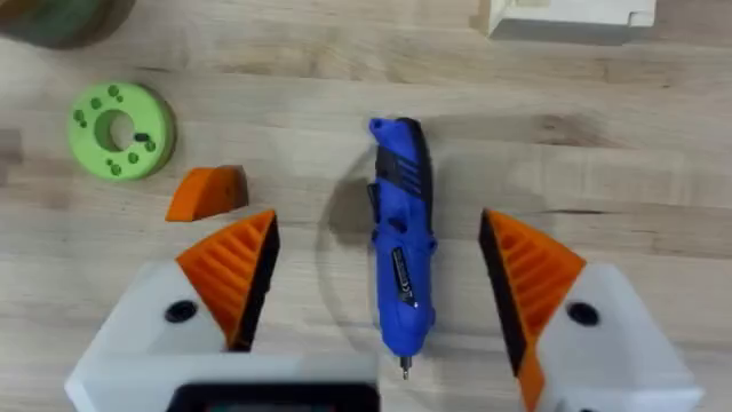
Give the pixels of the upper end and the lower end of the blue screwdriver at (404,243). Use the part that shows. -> (400,117) and (407,379)
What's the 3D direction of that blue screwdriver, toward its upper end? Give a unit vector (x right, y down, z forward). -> [-0.03, -1.00, -0.02]
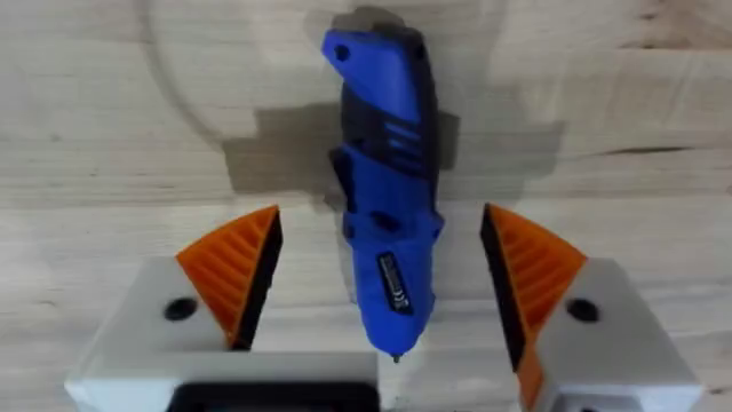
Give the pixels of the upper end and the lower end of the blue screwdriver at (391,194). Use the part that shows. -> (383,25) and (400,361)
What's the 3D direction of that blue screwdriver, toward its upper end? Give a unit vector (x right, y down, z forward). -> [-0.07, -0.85, -0.52]
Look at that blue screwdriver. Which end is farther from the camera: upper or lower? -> the lower end
